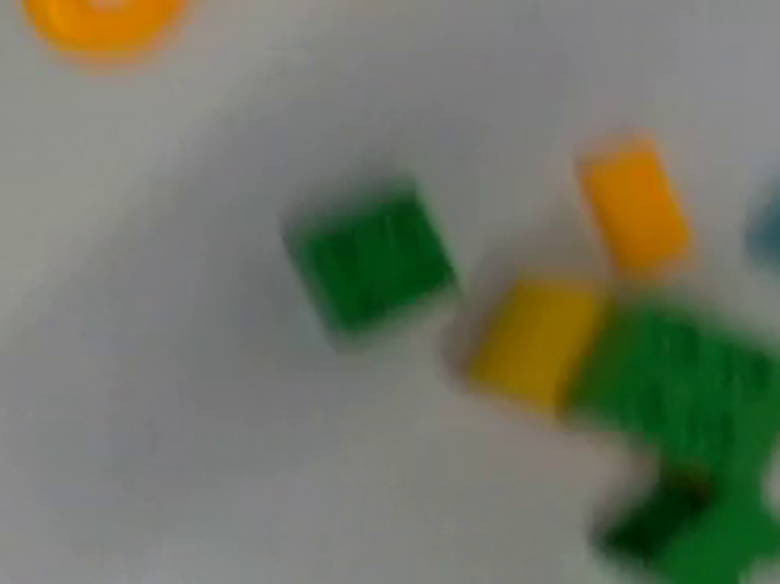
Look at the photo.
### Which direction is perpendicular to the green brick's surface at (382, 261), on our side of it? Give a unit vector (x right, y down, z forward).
[0.26, -0.06, -0.96]

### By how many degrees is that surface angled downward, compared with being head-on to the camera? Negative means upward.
-5

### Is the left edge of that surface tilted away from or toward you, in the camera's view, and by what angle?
15 degrees toward

